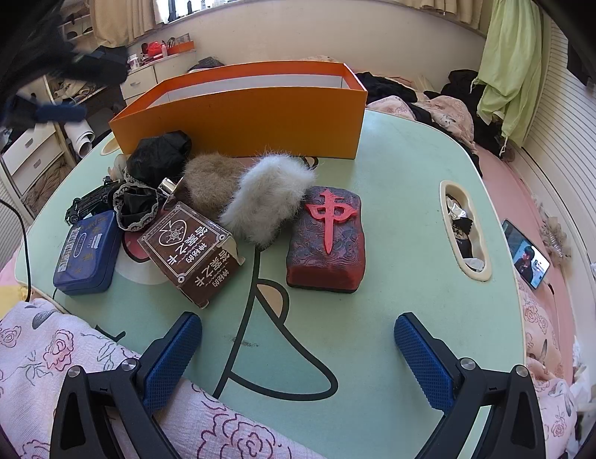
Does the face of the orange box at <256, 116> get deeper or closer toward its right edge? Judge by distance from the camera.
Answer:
closer
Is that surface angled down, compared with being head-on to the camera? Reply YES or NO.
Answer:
YES
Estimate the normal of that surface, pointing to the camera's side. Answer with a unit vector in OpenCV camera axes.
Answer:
x=-0.15, y=0.83, z=-0.54
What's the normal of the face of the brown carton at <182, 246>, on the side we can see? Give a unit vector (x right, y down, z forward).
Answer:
x=-0.07, y=-0.63, z=-0.77
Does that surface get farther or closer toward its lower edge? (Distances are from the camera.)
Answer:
closer
